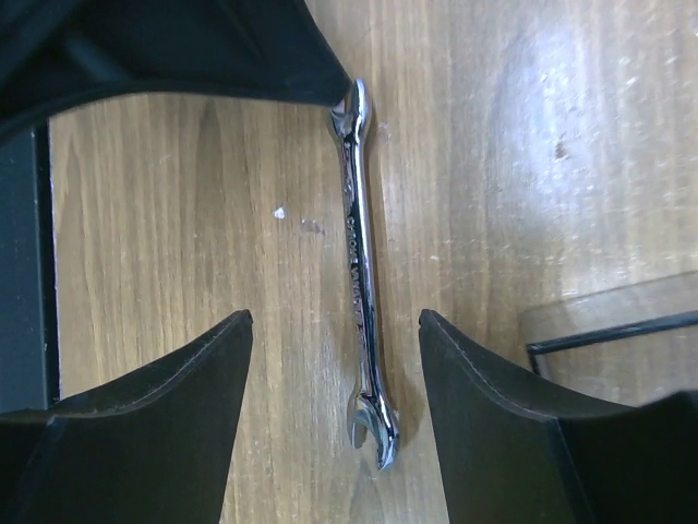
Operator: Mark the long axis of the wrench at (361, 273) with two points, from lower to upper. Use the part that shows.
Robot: (375, 470) and (347, 80)
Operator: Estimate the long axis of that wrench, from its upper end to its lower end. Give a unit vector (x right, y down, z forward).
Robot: [0.07, 1.00, 0.03]
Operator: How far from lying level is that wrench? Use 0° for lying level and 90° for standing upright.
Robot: 1 deg
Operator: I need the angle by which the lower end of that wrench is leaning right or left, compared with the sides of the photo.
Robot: right by 4 deg
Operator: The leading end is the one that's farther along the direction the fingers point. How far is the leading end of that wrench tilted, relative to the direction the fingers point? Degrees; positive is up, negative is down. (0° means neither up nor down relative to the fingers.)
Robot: 42
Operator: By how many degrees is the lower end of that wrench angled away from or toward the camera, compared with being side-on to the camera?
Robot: away from the camera by 4 deg
